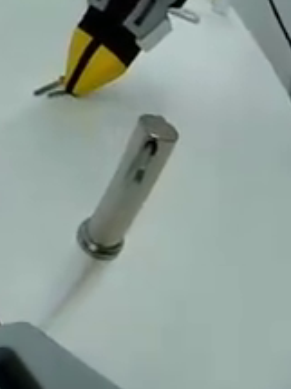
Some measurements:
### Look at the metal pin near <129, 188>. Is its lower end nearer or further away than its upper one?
Further away.

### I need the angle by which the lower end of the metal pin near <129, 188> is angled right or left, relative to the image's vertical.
Left by 27 deg.

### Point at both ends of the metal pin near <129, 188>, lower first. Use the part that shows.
<91, 255> and <160, 117>

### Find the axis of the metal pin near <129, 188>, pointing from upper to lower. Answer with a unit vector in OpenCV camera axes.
(-0.41, 0.74, 0.53)

